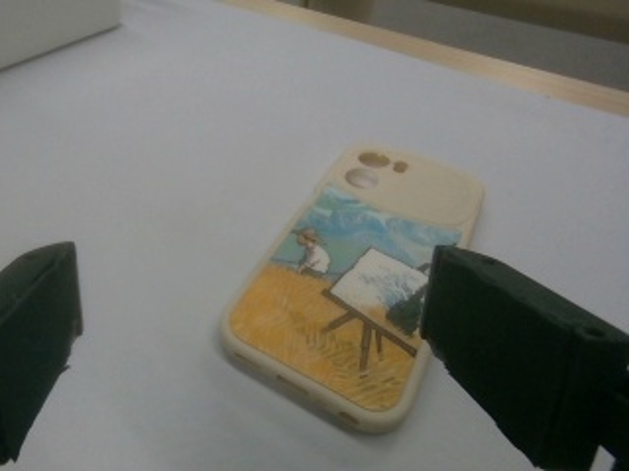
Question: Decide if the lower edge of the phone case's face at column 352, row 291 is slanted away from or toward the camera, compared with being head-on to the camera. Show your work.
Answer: Normal (right, down, forward): [0.14, -0.70, -0.70]
Result: Toward.

